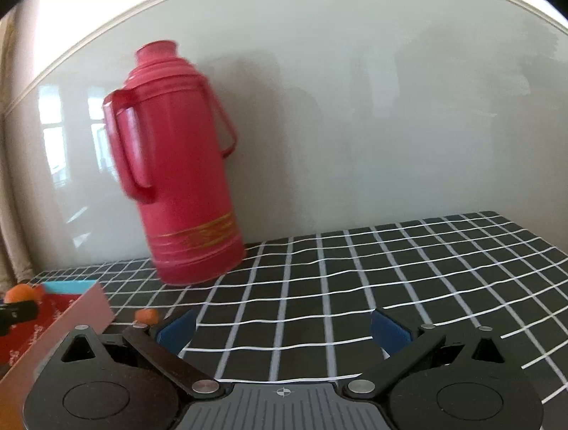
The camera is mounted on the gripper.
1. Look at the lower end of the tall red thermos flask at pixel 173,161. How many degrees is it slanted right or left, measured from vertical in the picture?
right by 14°
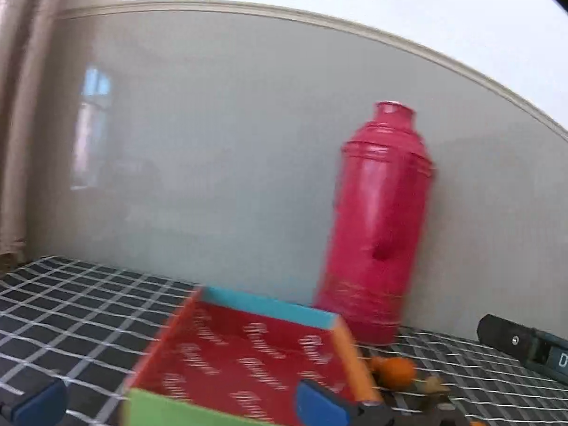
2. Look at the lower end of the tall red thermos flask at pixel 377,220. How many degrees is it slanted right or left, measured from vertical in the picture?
left by 11°
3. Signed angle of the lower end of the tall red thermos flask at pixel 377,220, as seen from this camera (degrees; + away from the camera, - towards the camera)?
0
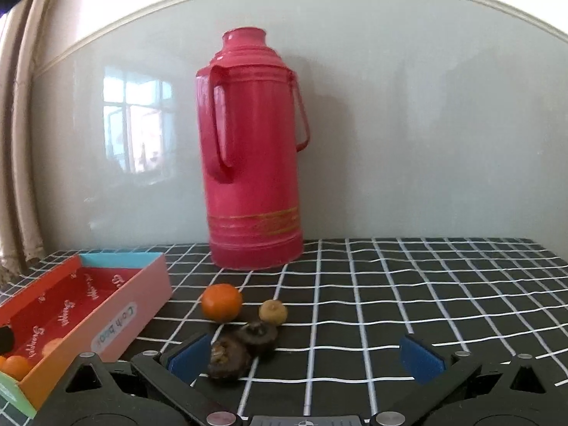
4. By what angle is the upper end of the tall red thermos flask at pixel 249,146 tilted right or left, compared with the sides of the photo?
left by 2°
